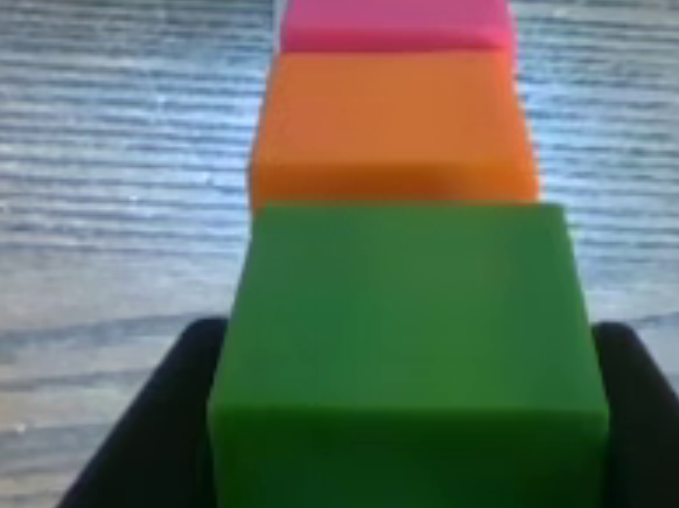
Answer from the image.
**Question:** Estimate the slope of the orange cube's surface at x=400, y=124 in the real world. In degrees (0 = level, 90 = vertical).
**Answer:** 79 degrees

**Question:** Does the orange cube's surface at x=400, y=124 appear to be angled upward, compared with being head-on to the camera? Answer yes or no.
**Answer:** Yes

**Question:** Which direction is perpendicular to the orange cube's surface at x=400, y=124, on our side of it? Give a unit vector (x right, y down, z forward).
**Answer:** (-0.01, -0.74, -0.67)

